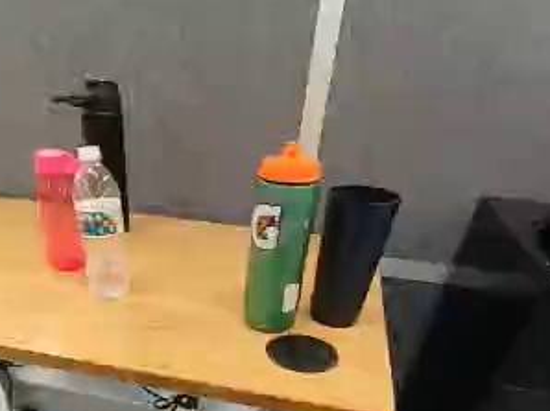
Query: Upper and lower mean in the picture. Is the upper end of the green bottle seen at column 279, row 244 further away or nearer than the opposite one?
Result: nearer
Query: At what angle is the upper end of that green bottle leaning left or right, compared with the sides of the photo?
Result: 10° right
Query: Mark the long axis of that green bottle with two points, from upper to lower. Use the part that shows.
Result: column 296, row 142 and column 263, row 331
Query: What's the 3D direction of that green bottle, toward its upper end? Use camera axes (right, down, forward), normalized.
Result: [0.13, -0.97, -0.23]
